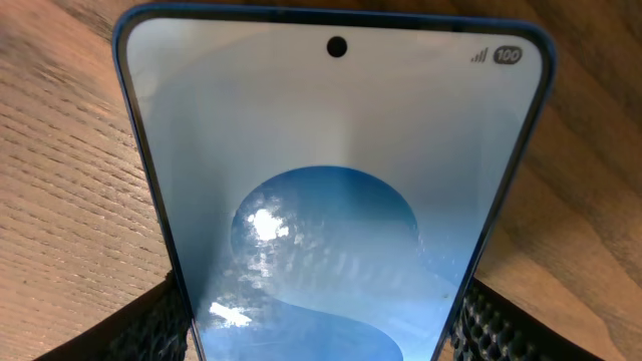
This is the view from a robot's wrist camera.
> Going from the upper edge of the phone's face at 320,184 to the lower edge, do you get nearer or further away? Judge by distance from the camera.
Further away.
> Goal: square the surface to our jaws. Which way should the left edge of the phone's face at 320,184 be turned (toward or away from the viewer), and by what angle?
0 degrees.
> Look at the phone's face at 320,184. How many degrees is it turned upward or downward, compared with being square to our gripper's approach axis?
Down by 1 degree.
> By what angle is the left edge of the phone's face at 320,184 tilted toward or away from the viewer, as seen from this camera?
0 degrees.
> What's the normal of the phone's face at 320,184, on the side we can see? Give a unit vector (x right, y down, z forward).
[0.00, 0.46, -0.89]
